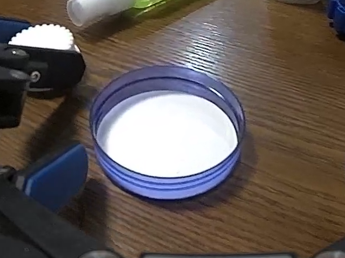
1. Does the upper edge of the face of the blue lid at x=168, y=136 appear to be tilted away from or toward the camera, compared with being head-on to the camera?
Away
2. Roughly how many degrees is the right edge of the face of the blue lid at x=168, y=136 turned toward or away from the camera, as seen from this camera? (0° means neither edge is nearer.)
Away by 3°
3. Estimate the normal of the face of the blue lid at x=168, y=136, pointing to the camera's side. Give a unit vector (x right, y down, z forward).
x=0.04, y=-0.68, z=-0.73
